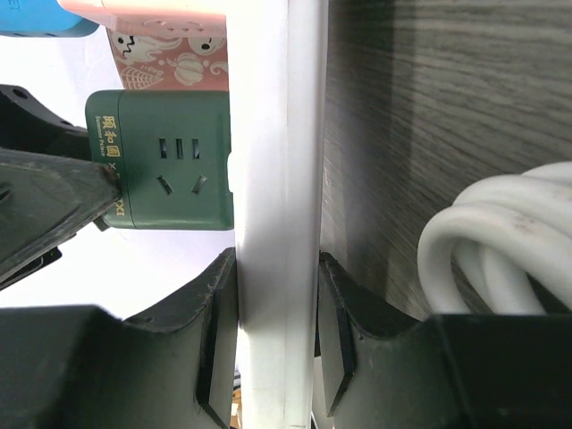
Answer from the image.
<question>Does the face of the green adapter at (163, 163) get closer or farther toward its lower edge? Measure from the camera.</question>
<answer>Farther.</answer>
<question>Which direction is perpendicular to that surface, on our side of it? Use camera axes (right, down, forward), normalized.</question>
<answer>(-0.06, 0.28, -0.96)</answer>
